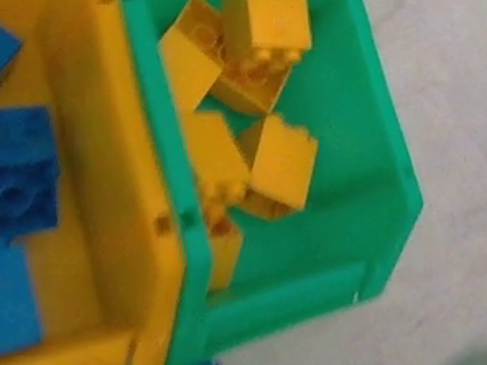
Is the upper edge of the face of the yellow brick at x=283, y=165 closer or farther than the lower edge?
Farther

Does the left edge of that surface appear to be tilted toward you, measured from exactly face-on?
Yep

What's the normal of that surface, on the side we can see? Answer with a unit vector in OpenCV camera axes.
(0.47, -0.23, -0.85)

